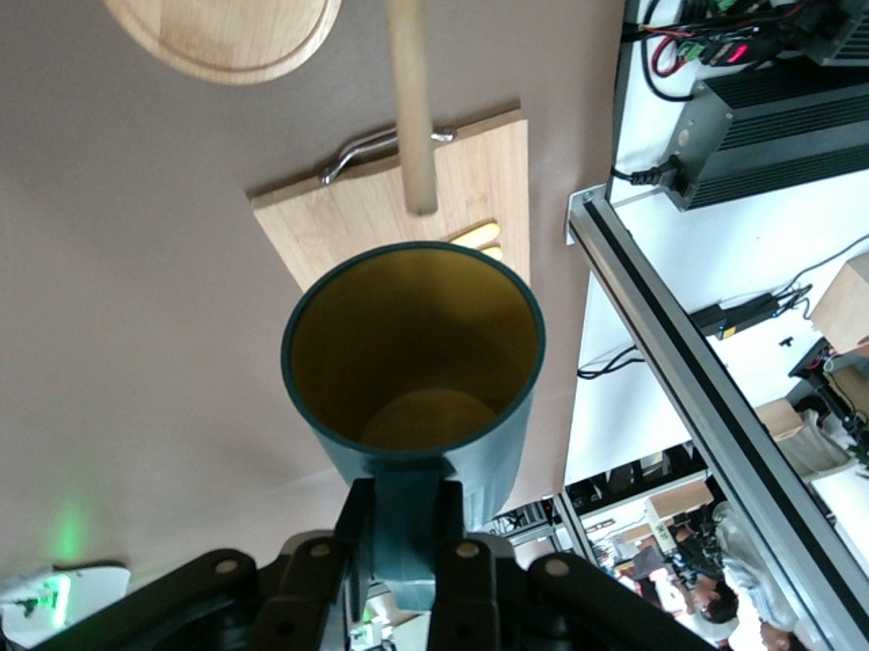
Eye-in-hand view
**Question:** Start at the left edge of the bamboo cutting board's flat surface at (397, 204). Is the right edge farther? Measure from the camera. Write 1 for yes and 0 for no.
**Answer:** 1

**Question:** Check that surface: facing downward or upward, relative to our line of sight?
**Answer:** down

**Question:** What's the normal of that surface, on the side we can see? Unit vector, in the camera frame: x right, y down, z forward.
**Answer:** (0.29, 0.79, -0.54)

